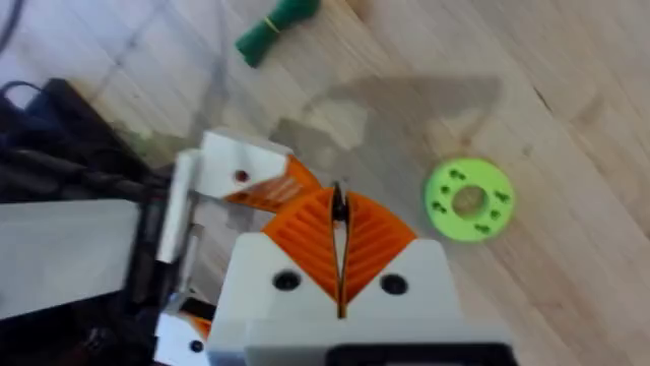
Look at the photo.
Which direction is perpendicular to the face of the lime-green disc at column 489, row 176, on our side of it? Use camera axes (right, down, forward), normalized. x=-0.11, y=0.26, z=-0.96
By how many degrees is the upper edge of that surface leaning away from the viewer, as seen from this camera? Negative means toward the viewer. -15
